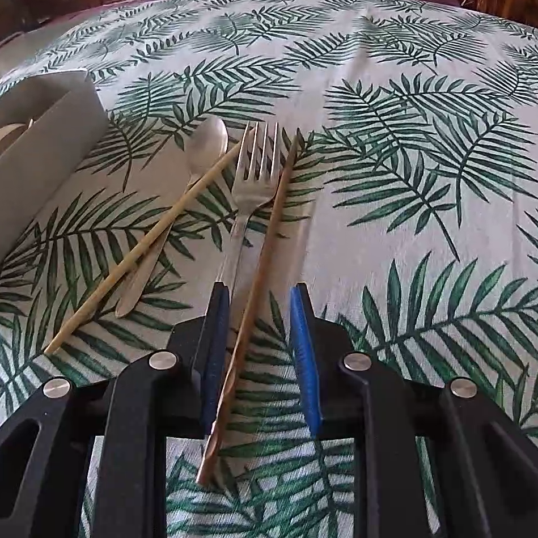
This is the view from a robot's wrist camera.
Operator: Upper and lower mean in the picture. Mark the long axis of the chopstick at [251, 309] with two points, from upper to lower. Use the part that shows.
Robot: [297, 130] and [201, 485]
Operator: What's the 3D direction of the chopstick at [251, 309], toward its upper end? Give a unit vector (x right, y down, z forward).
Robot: (0.21, -0.84, 0.50)
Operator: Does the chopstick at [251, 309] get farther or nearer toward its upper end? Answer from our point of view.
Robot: Farther
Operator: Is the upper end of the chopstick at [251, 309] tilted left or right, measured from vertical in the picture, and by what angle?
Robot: 15° right
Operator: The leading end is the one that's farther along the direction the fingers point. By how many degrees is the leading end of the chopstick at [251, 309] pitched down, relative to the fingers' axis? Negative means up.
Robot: -35
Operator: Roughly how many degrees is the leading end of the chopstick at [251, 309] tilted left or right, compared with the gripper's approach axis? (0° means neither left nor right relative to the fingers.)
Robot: 16° right
